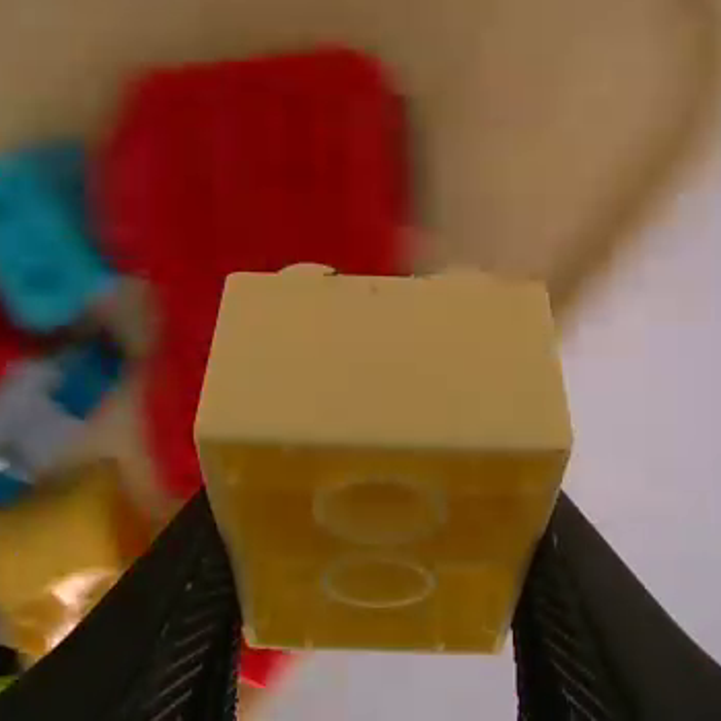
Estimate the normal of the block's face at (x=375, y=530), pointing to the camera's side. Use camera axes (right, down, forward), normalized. [-0.04, 0.76, -0.65]
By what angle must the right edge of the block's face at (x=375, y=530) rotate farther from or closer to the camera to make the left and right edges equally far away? turn it farther from the camera by 4 degrees
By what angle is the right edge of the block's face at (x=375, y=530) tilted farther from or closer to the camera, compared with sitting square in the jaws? closer to the camera by 2 degrees
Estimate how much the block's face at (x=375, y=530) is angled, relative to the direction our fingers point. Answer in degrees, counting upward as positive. -15
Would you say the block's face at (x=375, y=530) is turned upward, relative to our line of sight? no
